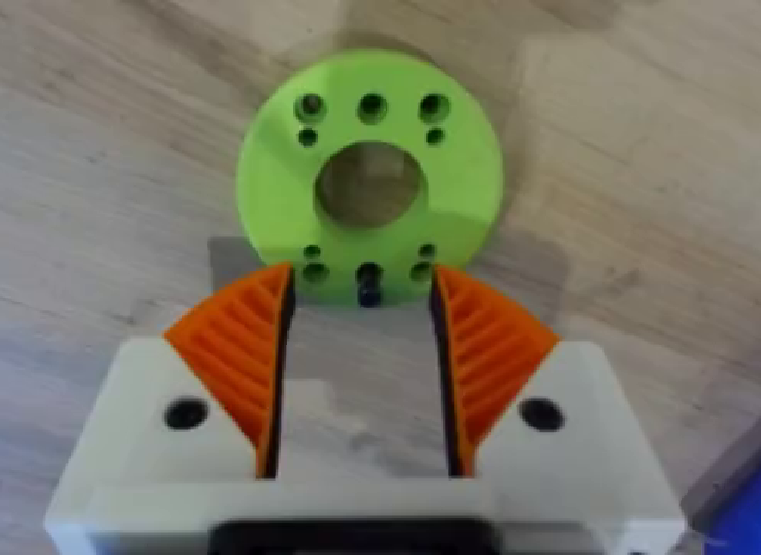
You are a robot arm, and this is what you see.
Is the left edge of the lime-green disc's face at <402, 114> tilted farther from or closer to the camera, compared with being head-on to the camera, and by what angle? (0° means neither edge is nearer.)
8° closer to the camera
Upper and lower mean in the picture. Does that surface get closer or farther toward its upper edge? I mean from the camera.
closer
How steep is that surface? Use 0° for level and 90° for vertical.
1°
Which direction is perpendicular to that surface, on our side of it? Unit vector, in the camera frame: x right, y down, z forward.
(0.10, 0.44, -0.89)
